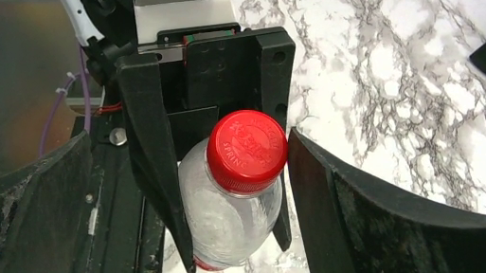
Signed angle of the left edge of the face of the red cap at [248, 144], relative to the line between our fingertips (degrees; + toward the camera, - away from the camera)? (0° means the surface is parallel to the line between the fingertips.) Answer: 4
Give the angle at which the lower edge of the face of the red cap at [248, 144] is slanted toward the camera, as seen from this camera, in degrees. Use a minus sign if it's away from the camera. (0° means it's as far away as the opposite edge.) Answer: 21
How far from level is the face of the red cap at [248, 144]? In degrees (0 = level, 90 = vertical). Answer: 9 degrees
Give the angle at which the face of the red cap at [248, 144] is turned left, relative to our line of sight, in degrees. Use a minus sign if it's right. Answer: -11
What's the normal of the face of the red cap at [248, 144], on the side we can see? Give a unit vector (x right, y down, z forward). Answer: (0.16, -0.38, -0.91)
